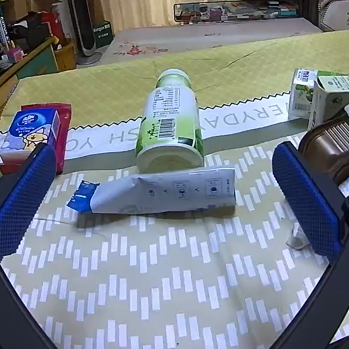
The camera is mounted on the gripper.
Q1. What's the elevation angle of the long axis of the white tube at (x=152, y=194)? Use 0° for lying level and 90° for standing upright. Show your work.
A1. Ends: left (x=67, y=198); right (x=236, y=183)
Axis, right to left (right, down, forward): x=-0.98, y=0.12, z=0.13
Up: x=-0.08, y=-0.65, z=-0.76
Result: 6°

